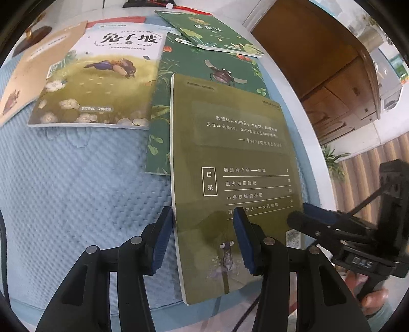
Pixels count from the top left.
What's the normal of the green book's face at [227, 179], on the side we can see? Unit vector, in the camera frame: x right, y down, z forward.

[0.33, -0.27, -0.90]

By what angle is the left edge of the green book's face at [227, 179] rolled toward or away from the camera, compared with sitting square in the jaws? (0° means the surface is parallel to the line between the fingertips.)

18 deg toward

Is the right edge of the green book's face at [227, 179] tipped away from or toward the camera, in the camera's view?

away

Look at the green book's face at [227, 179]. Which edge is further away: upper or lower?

upper

